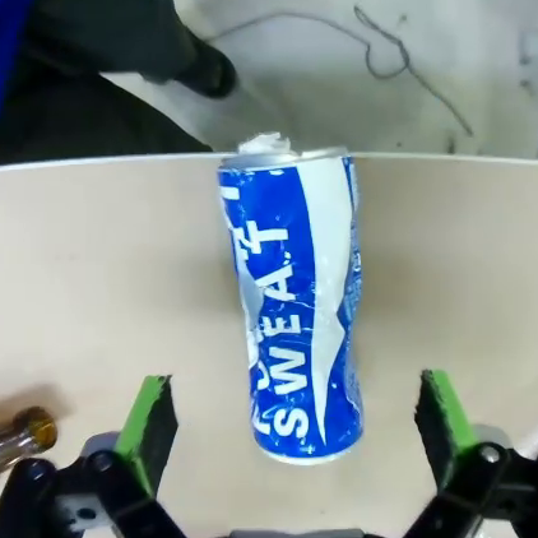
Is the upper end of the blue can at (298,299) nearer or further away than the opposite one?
nearer
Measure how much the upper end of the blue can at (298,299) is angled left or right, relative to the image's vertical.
2° left
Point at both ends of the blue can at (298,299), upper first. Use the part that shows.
(293,134) and (303,464)
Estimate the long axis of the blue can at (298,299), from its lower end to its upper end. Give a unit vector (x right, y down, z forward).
x=-0.05, y=-0.96, z=-0.29
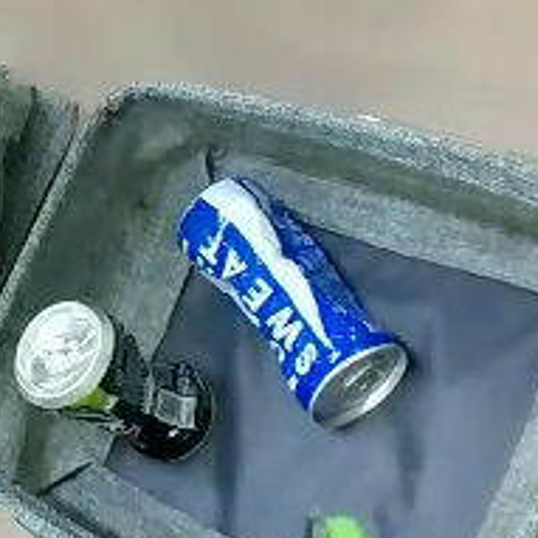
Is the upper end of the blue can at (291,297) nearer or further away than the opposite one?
further away
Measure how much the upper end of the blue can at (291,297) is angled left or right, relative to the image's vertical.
38° left
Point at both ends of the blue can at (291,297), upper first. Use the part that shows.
(206,189) and (375,407)
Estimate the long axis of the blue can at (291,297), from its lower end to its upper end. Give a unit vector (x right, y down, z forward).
x=-0.55, y=-0.70, z=0.46
